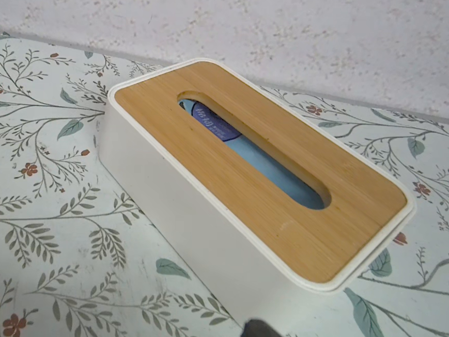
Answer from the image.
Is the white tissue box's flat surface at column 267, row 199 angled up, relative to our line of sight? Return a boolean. True
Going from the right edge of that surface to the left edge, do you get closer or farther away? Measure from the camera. Closer
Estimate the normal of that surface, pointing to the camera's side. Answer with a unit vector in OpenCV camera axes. (0.33, -0.70, -0.64)
